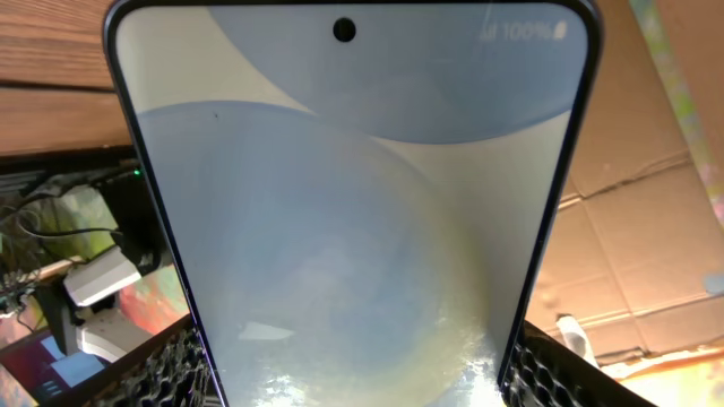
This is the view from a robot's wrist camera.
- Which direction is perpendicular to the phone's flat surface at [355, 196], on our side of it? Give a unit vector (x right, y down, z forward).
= x=-0.03, y=0.46, z=-0.89
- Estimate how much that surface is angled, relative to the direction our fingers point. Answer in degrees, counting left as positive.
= 1
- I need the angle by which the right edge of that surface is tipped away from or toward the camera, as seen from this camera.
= 3 degrees toward the camera
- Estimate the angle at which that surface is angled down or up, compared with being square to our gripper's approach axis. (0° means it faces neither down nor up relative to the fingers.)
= 1 degree down
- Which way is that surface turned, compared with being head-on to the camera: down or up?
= down
